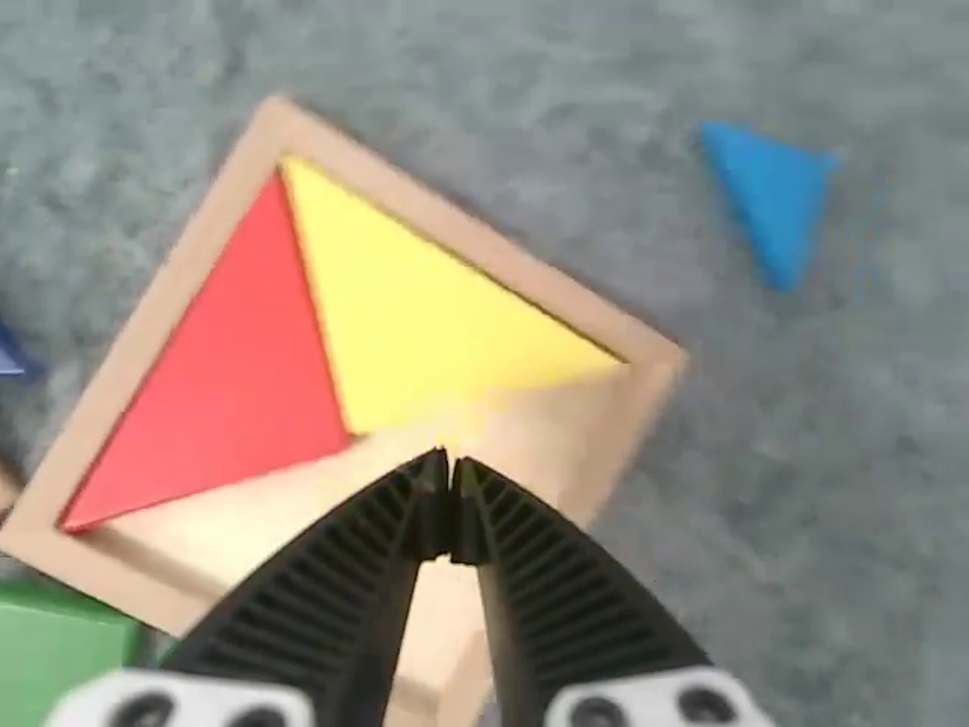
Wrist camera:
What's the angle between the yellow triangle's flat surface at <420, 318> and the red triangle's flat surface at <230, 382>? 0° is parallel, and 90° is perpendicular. 1°
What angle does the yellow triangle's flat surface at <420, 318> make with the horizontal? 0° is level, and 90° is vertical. 0°
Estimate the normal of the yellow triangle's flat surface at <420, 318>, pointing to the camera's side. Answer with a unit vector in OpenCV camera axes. (0.10, 0.02, -0.99)
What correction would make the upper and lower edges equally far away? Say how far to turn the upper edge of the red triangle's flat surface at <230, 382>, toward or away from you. Turn it away from me by 2°
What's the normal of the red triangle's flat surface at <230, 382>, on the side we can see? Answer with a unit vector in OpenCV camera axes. (0.09, 0.01, -1.00)
